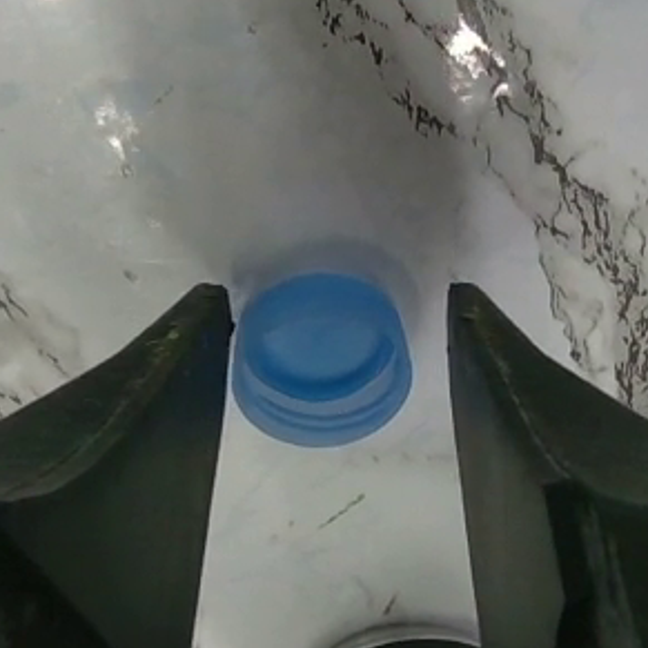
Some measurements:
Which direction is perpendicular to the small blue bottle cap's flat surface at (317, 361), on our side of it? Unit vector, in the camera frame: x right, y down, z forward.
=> (0.04, 0.58, -0.81)
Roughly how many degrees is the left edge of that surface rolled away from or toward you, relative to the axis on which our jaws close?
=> 5° toward.
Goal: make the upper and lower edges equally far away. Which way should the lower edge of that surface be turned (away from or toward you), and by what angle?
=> Turn it 38° toward me.
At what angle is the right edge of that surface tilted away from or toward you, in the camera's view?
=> 3° away.
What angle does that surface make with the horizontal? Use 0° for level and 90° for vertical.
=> 3°.
